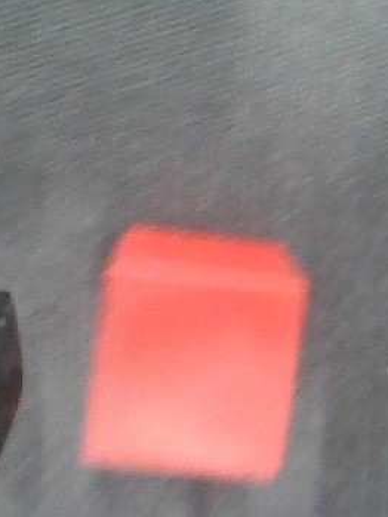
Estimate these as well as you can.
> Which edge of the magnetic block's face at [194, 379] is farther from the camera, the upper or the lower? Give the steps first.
Normal (right, down, forward): [0.04, 0.20, -0.98]
Result: the lower edge
